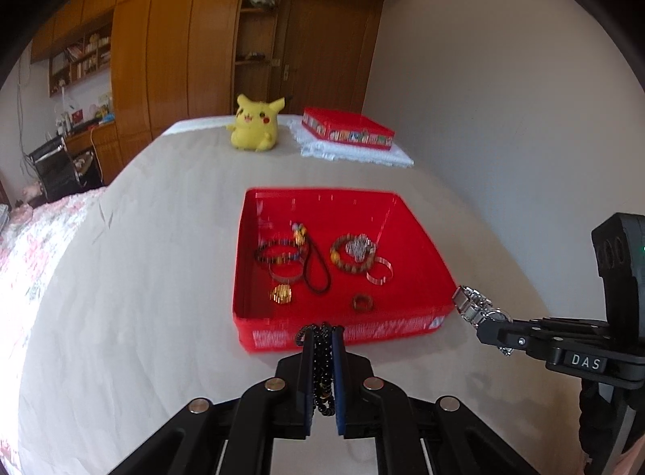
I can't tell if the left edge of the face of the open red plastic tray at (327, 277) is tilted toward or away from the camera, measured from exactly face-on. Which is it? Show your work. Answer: Normal (right, down, forward): [0.14, -0.75, -0.65]
Result: toward
